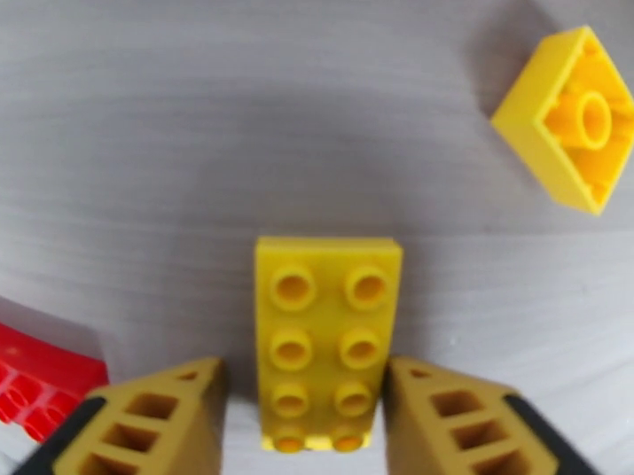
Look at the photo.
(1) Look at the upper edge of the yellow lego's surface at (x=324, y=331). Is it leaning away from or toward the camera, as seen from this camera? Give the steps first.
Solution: Normal (right, down, forward): (0.06, 0.24, -0.97)
Result: Toward the camera.
